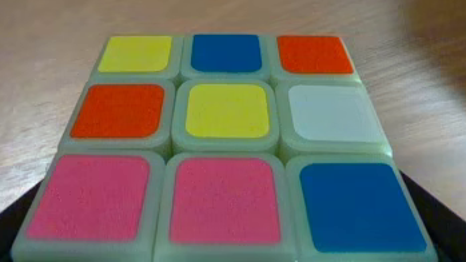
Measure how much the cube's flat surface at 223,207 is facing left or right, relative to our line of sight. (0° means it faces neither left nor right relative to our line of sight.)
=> 0 degrees
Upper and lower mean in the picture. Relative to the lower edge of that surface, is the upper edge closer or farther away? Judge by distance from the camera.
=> farther away
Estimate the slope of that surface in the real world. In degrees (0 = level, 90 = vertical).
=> 79 degrees
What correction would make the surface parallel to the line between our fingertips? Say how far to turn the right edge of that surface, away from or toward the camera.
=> 0 degrees
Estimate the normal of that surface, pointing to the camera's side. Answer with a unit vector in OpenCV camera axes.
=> (0.01, -0.66, -0.75)
